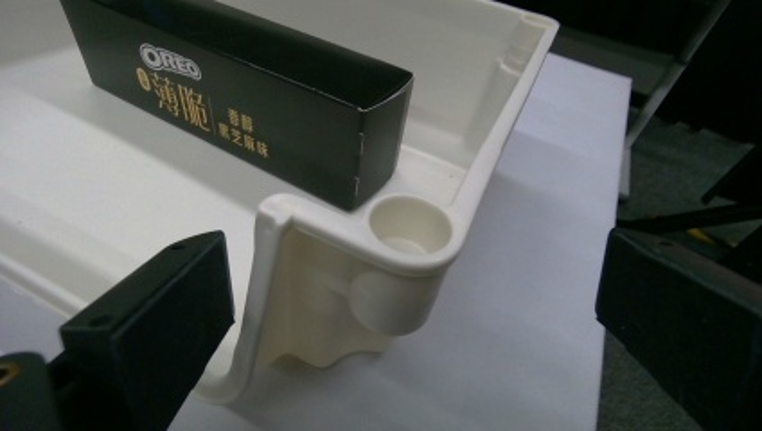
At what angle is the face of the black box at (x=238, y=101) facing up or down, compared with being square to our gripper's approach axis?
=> down by 22°
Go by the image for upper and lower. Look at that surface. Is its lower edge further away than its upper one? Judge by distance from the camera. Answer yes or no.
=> yes
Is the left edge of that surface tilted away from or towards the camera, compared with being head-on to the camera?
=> away
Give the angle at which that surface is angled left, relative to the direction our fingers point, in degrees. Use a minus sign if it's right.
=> 30
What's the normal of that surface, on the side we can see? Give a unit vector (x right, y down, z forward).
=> (-0.47, 0.56, -0.68)
